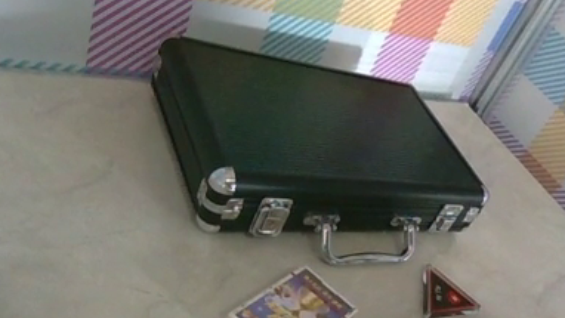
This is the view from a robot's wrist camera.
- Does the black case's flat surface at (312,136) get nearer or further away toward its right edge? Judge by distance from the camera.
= further away
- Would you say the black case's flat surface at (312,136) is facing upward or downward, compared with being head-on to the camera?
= upward
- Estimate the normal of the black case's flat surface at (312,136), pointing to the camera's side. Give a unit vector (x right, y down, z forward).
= [0.34, -0.75, -0.57]
